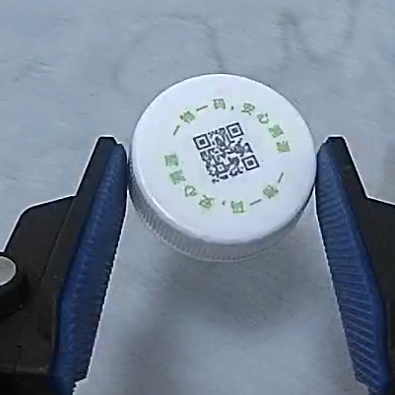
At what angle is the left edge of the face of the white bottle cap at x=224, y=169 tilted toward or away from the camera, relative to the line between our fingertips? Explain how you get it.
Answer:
Normal (right, down, forward): x=0.06, y=-0.25, z=-0.97
Line between the fingertips: x=1.00, y=0.01, z=-0.02
Result: toward the camera by 4°
